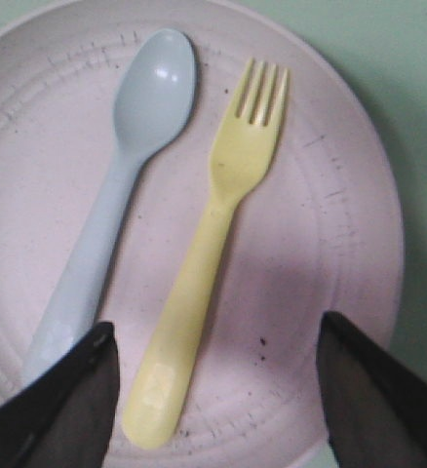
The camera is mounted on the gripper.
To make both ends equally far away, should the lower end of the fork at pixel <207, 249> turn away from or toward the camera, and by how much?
turn it 1° away from the camera
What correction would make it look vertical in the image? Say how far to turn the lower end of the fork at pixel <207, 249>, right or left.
turn it 19° right
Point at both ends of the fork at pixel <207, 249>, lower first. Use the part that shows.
<137, 445> and <272, 64>
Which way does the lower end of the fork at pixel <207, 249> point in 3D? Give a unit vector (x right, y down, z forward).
(-0.33, 0.94, -0.04)
